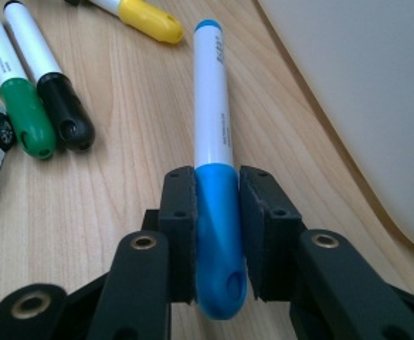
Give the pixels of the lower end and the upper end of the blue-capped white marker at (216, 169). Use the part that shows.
(224, 319) and (209, 20)

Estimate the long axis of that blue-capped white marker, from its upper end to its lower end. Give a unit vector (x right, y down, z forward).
[0.03, 0.87, -0.50]

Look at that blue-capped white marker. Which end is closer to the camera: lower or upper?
lower

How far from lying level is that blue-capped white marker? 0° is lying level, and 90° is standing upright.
3°

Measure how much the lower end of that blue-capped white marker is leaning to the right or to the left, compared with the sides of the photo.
right by 3°

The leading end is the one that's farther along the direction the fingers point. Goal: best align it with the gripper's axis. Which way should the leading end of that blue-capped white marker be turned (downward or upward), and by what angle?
turn it down by 42°

